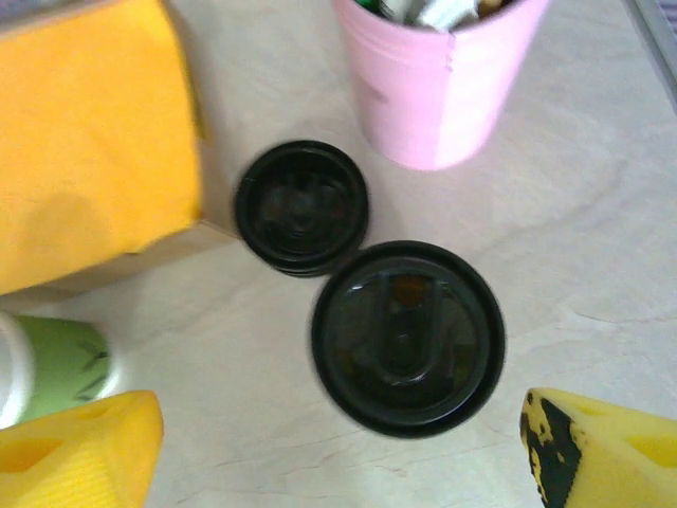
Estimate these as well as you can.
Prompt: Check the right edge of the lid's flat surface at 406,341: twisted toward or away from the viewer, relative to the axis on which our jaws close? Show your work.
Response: Normal (right, down, forward): (-0.18, -0.08, -0.98)
Line between the fingertips: (1.00, -0.01, 0.00)
Result: toward

